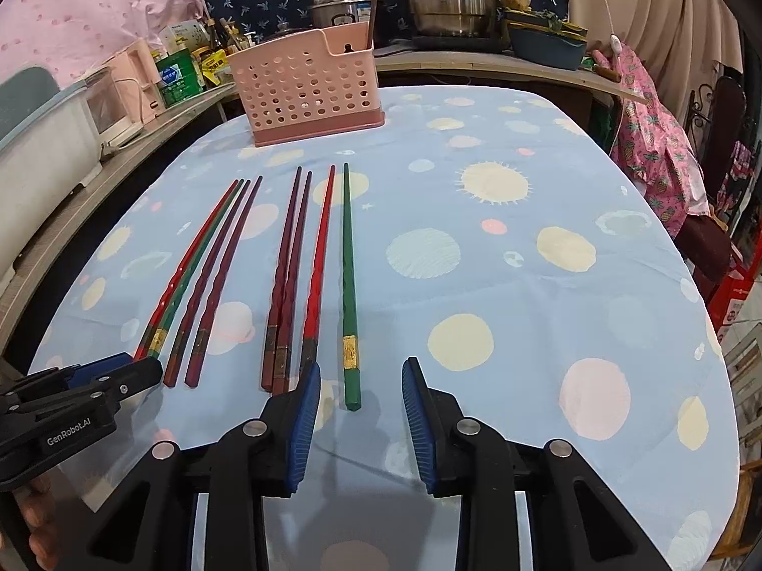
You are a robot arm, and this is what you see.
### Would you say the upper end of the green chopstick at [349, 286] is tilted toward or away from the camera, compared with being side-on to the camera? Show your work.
Ends: upper [346, 163]; lower [353, 410]
Axis, lower to upper (right, down, forward): x=-0.09, y=-0.75, z=0.66
Result: Away

